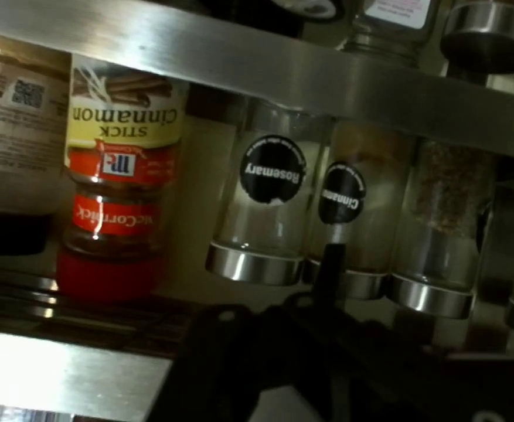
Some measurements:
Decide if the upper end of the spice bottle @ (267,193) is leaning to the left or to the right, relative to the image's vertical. to the right
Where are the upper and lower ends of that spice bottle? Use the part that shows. (282,104) and (252,283)
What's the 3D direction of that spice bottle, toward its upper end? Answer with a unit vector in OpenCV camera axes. (0.16, -0.99, -0.03)
